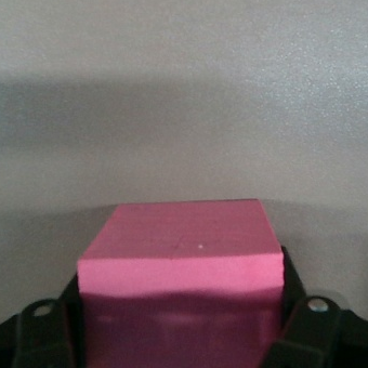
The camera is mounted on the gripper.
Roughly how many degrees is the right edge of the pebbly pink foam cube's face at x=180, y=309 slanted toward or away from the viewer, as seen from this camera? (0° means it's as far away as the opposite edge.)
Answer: 5° toward
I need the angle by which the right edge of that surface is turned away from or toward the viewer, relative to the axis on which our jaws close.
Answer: 0°
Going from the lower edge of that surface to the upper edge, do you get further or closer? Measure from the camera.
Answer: Closer
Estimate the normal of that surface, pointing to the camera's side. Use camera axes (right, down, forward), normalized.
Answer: [-0.07, 0.22, -0.97]
